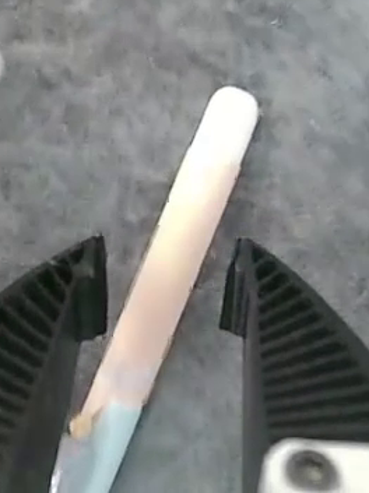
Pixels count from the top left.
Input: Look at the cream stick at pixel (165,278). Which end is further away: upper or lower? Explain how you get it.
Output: Ends: upper (242,89); lower (79,492)
Axis, lower to upper (right, down, forward): (0.38, -0.92, -0.10)
Result: lower
